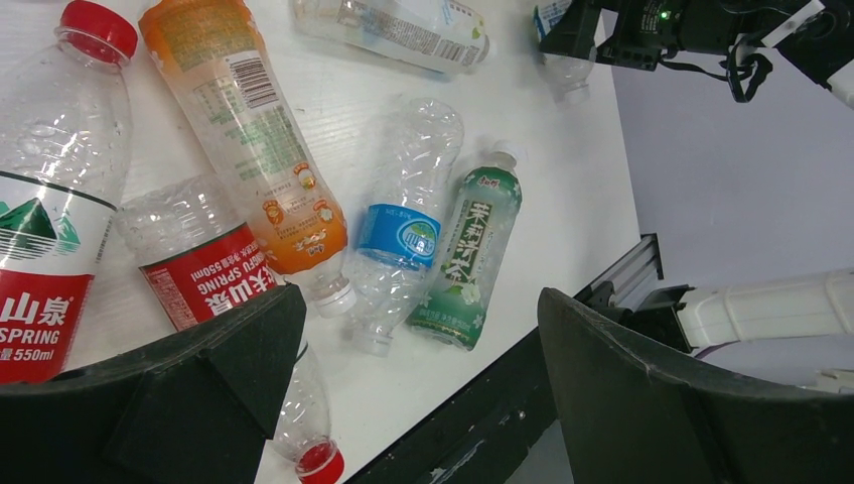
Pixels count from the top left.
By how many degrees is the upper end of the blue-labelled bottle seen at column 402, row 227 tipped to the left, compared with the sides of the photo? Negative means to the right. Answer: -15
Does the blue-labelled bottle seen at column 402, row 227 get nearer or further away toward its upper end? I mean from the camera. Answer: Further away.
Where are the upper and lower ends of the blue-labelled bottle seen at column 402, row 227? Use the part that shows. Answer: column 437, row 100 and column 367, row 353
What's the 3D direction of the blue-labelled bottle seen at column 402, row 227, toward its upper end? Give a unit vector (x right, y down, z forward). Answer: [0.25, -0.95, 0.21]
